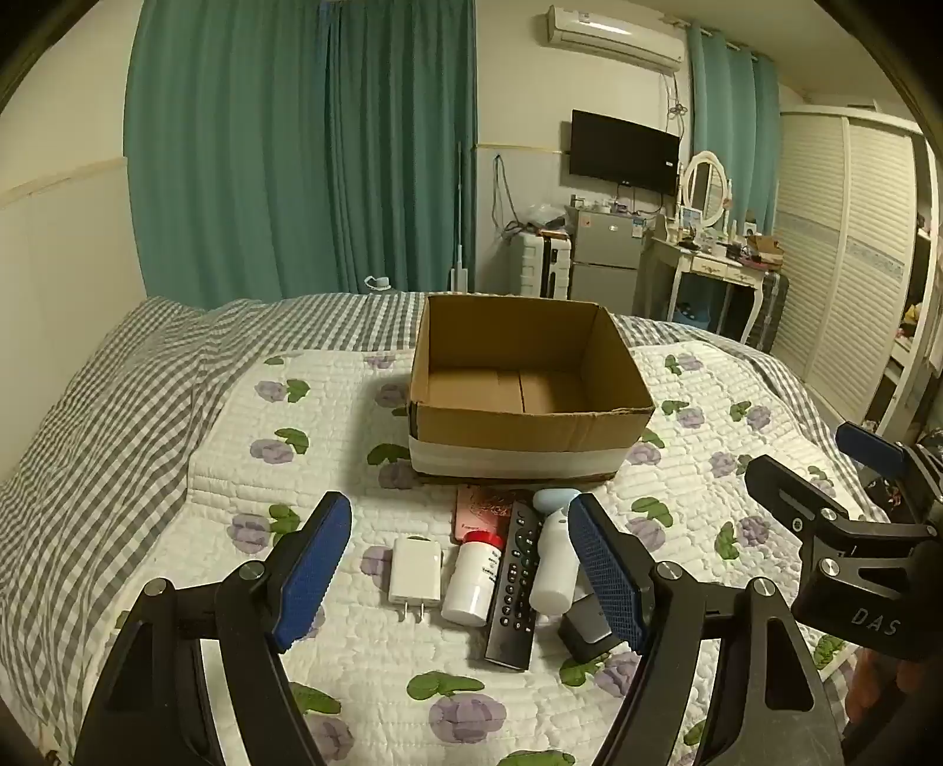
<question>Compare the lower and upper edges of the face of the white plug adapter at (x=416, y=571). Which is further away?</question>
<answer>upper</answer>
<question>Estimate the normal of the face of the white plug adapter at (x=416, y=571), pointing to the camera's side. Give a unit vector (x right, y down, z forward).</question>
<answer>(0.17, -0.77, -0.61)</answer>
